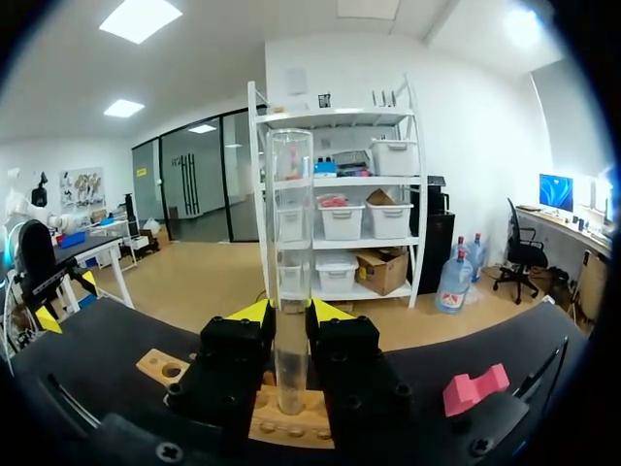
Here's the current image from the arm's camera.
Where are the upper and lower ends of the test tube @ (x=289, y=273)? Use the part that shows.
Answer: (x=291, y=129) and (x=290, y=414)
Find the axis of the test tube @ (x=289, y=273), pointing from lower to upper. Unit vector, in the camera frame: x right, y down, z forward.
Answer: x=0.01, y=-1.00, z=-0.05
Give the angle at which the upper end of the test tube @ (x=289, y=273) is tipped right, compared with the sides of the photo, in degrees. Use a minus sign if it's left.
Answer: 0
